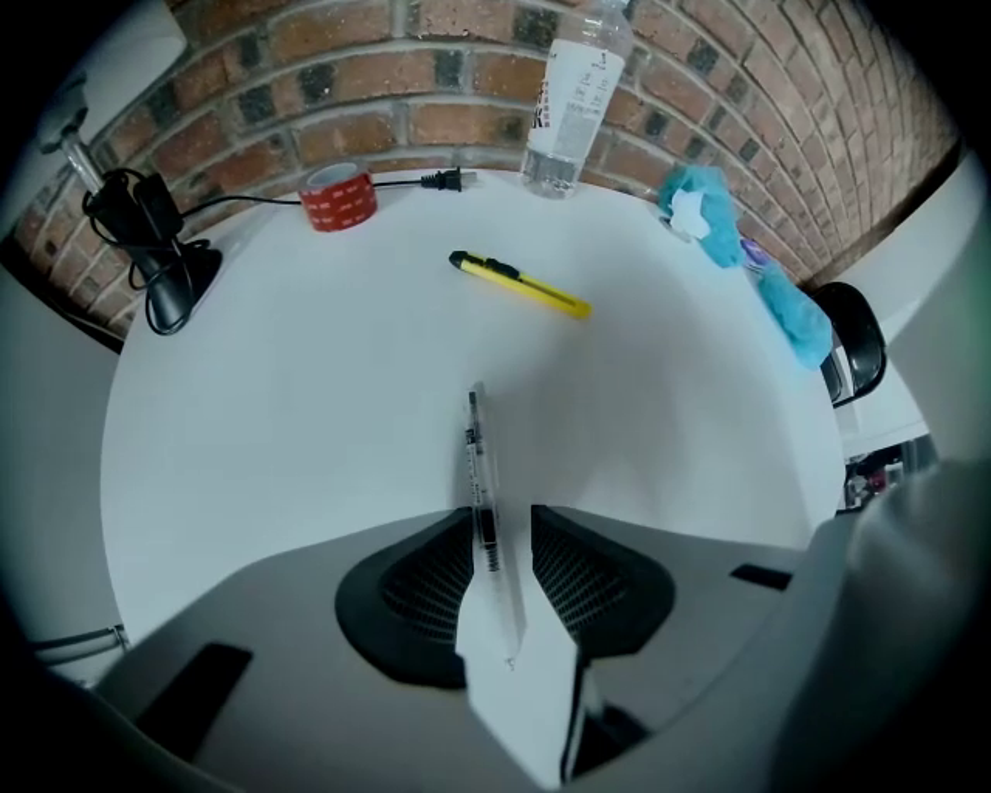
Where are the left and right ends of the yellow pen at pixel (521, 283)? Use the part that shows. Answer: (450, 255) and (589, 315)
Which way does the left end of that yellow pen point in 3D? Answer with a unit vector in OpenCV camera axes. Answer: x=-0.92, y=-0.37, z=-0.09
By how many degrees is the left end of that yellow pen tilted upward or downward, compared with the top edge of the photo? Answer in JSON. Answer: {"direction": "up", "degrees": 23}
